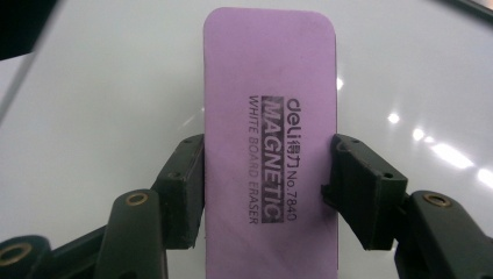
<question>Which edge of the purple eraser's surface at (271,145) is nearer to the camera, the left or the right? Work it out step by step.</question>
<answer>Normal (right, down, forward): (0.09, 0.01, -1.00)
Result: Left.</answer>
